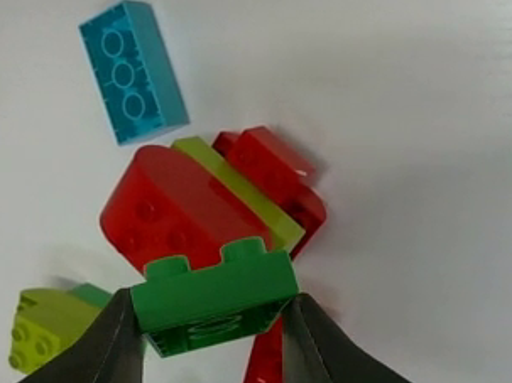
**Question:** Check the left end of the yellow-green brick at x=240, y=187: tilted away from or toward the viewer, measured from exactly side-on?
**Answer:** Away.

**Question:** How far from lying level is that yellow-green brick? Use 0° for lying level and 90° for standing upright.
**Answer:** 3°.

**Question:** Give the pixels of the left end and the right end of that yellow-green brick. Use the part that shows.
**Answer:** x=182, y=133 and x=298, y=241

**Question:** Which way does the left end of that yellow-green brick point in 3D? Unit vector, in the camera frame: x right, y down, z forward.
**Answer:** (-0.71, -0.65, 0.29)

